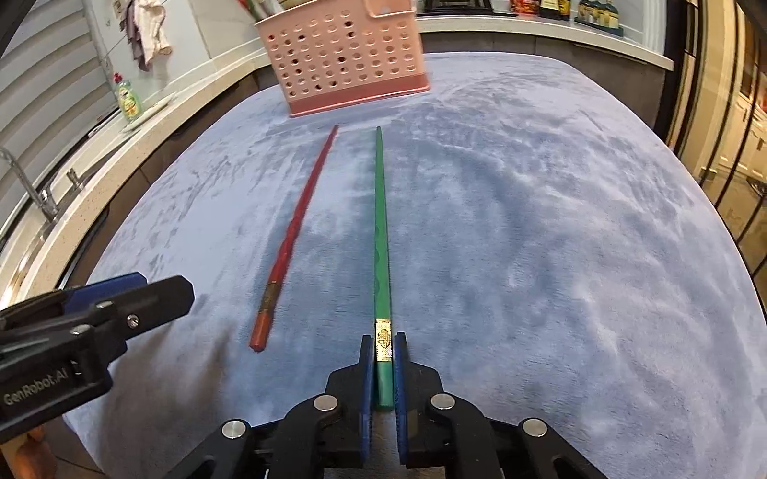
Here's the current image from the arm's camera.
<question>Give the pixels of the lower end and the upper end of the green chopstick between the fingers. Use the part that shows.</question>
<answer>column 385, row 409 and column 379, row 127</answer>
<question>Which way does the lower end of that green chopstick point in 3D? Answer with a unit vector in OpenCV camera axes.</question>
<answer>(0.02, 0.71, -0.71)</answer>
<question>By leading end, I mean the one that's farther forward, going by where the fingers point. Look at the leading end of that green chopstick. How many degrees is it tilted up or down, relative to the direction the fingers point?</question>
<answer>up by 36 degrees</answer>
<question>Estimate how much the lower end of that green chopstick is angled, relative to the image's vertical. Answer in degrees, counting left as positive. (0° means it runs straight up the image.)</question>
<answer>-1</answer>
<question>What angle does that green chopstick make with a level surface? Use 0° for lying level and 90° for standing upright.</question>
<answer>1 degree</answer>
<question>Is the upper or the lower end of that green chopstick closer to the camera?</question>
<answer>the lower end</answer>
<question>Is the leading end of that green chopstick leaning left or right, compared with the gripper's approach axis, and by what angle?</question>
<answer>left by 2 degrees</answer>
